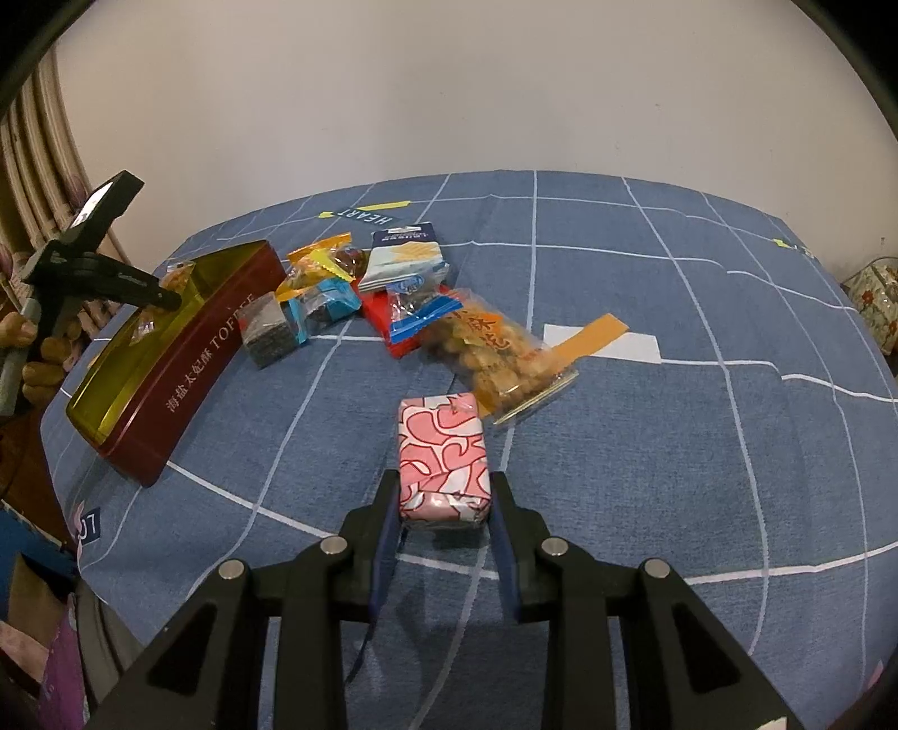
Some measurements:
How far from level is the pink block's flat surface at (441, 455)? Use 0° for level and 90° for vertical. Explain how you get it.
Normal (right, down, forward): (-0.04, -0.69, -0.72)
Up: (-0.15, -0.68, -0.72)
Result: 6 degrees
